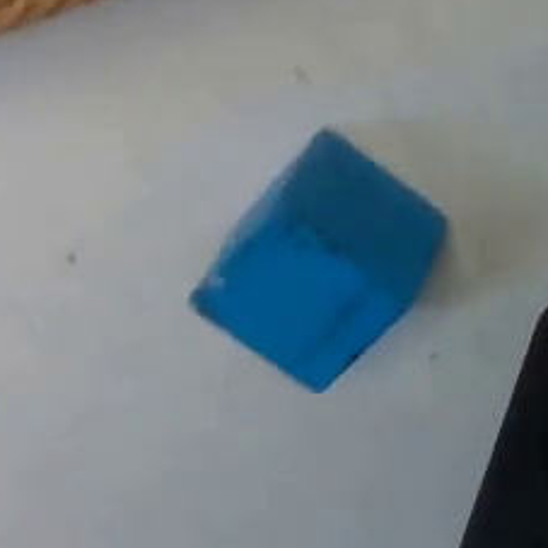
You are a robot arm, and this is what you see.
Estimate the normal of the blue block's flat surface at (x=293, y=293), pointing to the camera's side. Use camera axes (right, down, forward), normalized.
[-0.29, 0.55, -0.78]
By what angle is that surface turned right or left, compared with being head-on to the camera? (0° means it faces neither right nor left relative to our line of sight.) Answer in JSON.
{"direction": "left", "degrees": 20}
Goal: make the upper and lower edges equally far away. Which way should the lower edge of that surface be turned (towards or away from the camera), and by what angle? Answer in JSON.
{"turn": "towards", "degrees": 36}
